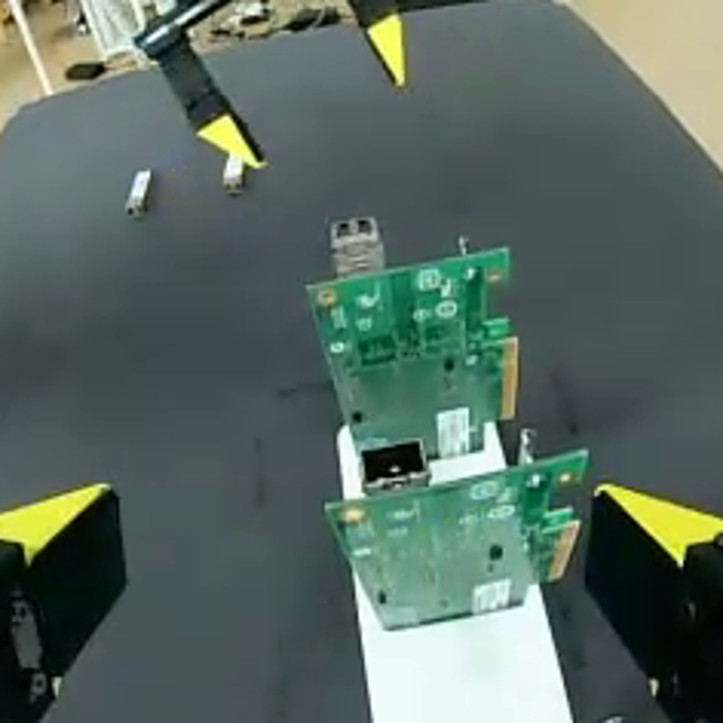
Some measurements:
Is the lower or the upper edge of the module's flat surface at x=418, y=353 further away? Lower.
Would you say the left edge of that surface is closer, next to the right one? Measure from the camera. Yes.
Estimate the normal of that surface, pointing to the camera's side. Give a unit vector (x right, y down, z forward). (0.13, 0.75, -0.65)
